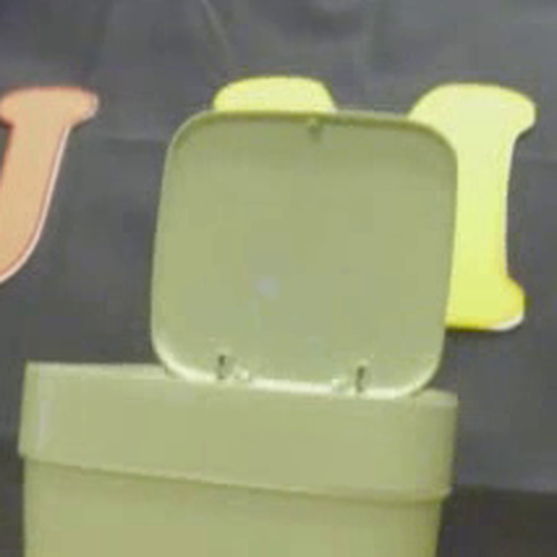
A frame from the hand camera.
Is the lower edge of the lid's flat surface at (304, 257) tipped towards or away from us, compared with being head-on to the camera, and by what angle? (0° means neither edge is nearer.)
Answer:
Towards by 6 deg.
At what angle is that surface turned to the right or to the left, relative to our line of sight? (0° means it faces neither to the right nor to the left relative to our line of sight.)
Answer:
Left by 7 deg.
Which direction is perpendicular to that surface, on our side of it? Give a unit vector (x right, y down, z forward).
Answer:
(-0.15, -0.07, -0.99)
